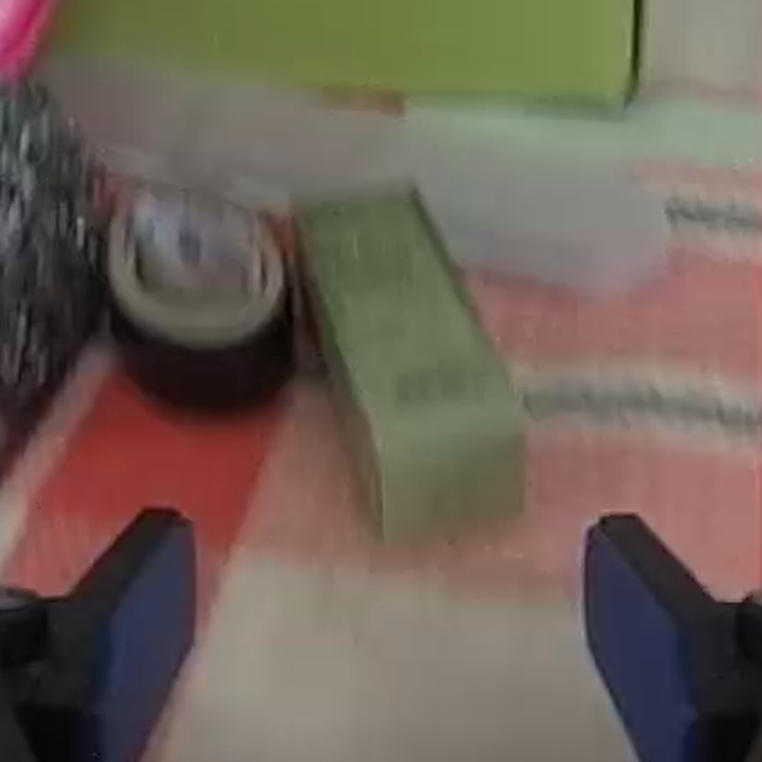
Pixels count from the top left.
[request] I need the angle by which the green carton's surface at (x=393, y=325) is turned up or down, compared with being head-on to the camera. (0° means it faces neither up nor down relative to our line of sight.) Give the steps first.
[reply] Normal (right, down, forward): [-0.07, -0.73, -0.68]
Result: up by 49 degrees
